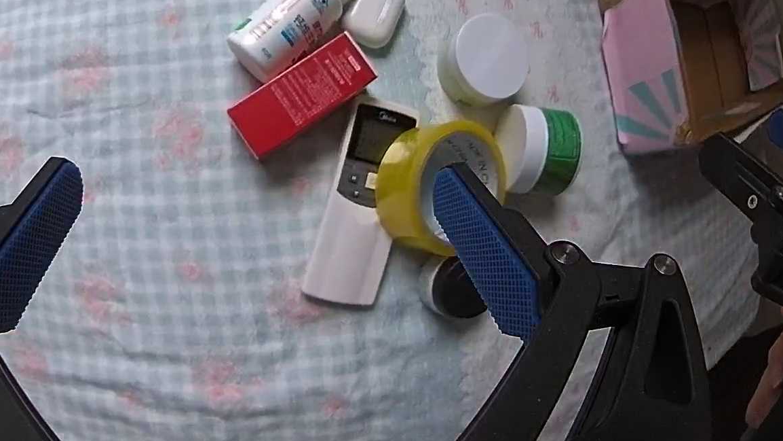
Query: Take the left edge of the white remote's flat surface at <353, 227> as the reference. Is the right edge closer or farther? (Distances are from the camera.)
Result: farther
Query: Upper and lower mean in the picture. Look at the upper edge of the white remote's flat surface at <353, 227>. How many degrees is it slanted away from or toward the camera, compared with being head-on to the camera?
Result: toward the camera by 5°
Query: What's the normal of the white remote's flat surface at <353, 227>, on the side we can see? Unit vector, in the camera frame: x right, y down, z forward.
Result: [0.33, 0.07, -0.94]
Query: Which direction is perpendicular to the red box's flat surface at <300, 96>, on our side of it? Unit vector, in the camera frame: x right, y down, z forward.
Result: [0.31, 0.11, -0.95]
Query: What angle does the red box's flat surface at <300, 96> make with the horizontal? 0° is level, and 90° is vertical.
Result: 4°
